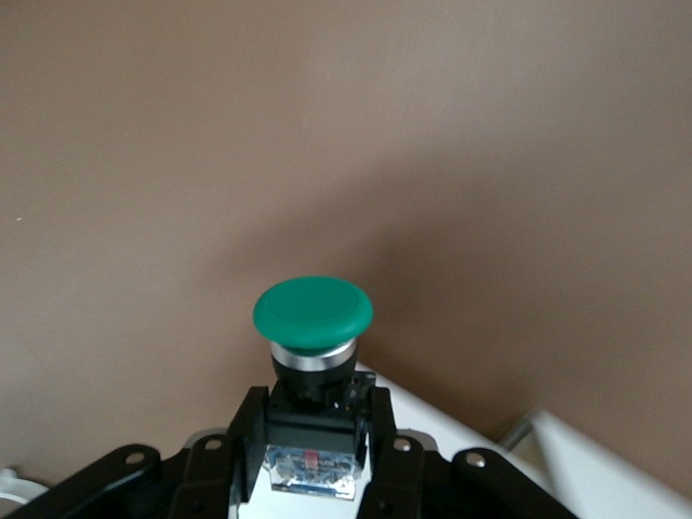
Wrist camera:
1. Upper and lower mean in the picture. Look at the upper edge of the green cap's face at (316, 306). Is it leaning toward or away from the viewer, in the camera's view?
Away.
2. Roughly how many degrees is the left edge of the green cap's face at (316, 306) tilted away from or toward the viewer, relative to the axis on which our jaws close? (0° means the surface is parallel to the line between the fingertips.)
Toward by 1°.
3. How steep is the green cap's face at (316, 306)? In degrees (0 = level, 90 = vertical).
73°.
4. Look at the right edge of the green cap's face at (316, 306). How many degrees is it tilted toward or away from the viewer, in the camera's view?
Toward by 3°.
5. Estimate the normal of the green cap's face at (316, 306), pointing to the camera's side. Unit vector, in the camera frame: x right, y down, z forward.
x=0.01, y=-0.82, z=-0.57
